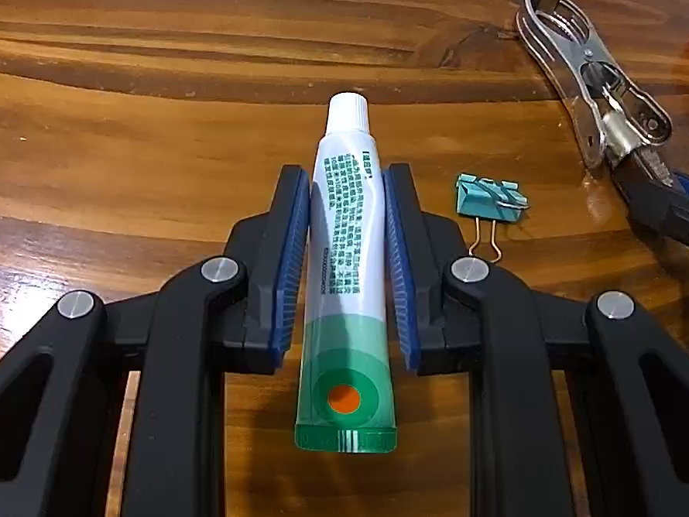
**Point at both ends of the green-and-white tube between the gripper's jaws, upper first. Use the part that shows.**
x=346, y=93 and x=347, y=453

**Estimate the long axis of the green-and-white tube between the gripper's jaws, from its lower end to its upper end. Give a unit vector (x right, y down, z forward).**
[0.00, -0.90, 0.43]

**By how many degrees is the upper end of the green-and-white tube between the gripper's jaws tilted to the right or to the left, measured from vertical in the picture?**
0°

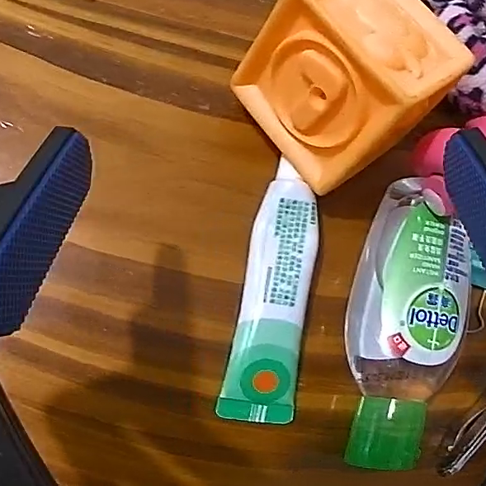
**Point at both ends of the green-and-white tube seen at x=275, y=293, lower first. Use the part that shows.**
x=250, y=423 and x=297, y=160

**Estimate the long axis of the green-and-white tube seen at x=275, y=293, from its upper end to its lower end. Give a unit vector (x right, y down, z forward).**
[-0.19, 0.96, -0.20]

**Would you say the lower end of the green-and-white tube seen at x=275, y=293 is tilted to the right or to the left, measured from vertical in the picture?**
to the left

